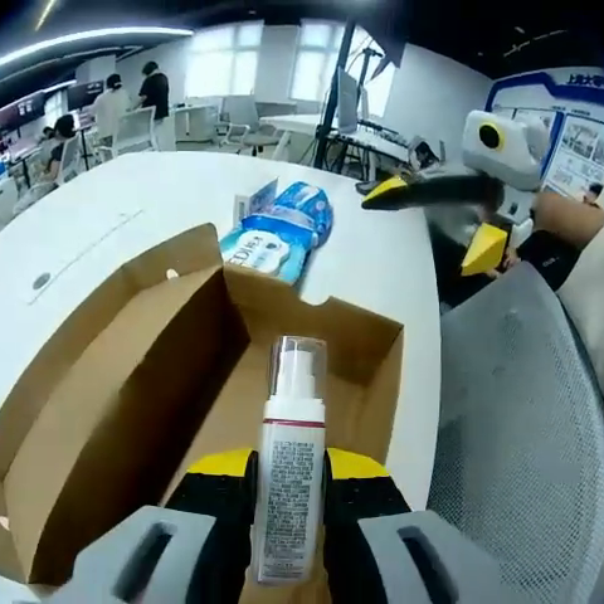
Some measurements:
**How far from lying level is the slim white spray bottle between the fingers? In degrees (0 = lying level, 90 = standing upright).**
11 degrees

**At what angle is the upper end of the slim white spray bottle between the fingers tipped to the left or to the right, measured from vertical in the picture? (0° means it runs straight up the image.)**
5 degrees to the right

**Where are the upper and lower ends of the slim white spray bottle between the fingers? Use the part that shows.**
(300, 337) and (279, 586)

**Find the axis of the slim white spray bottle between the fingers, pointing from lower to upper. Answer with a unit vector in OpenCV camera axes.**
(0.06, -0.83, 0.56)

